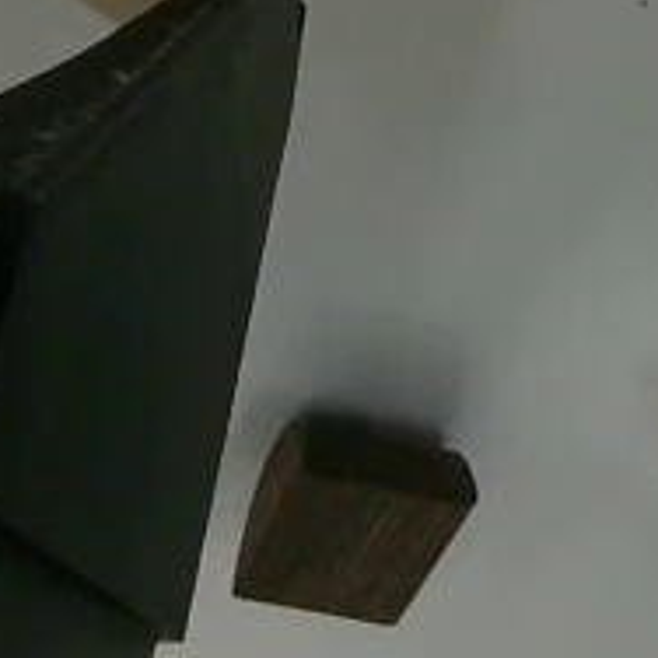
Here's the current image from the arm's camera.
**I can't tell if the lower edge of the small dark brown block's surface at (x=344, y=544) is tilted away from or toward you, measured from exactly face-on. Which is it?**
Away

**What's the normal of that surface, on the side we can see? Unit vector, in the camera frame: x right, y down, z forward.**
(-0.06, 0.73, -0.68)

